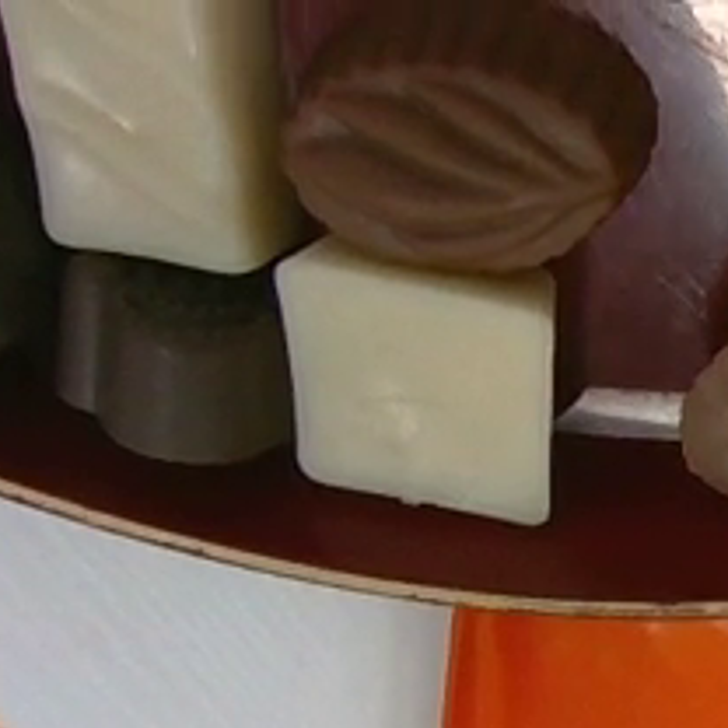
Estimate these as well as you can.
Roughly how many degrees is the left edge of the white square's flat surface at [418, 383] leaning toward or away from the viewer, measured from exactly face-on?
Away by 17°
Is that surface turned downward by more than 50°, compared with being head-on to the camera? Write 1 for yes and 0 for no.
0
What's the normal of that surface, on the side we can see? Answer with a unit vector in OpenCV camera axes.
[-0.28, 0.44, -0.85]
